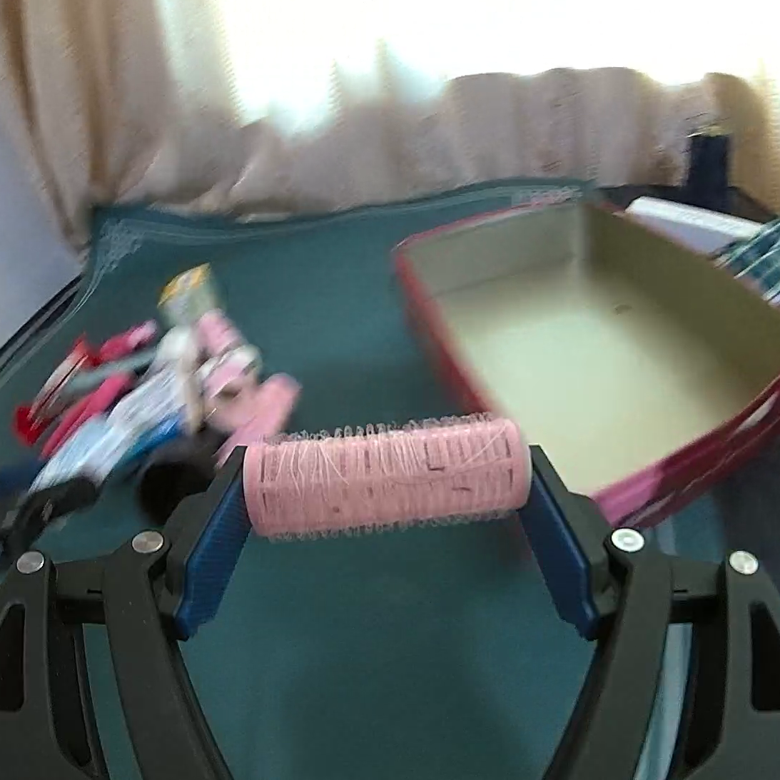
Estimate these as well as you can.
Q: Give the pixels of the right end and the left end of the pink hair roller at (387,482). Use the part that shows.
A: (530,458) and (244,494)
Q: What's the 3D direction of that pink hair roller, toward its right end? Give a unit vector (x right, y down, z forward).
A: [0.99, -0.13, 0.01]
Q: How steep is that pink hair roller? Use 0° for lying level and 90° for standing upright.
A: 7°
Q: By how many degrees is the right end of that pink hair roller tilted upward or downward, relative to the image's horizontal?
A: up by 7°
